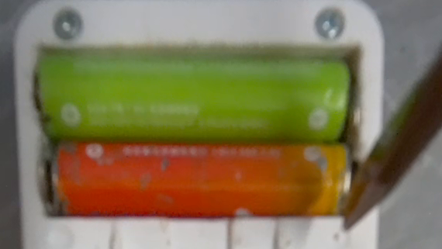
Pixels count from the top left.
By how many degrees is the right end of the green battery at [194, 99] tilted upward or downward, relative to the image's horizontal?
downward by 3 deg
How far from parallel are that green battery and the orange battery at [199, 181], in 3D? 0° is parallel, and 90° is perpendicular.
3 deg
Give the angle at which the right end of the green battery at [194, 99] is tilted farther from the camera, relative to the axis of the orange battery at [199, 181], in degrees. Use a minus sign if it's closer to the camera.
0
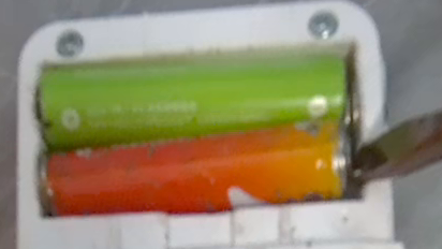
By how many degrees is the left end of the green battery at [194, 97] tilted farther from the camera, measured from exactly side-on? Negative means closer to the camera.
4
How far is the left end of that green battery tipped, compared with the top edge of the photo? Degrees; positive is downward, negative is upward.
6
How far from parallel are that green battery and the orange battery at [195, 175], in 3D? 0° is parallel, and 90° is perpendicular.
2 deg
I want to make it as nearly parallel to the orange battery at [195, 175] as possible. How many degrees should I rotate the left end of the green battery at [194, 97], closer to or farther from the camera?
turn it farther from the camera by 2 deg
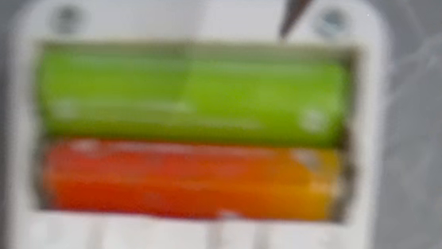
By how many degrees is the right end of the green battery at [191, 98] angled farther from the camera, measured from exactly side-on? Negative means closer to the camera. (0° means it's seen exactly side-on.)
-4
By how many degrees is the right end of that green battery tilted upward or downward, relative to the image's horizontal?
downward by 4 deg
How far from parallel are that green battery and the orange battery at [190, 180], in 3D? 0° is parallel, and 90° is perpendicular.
1 deg
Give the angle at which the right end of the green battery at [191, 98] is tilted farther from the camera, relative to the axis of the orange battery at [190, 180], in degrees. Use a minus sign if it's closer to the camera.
0
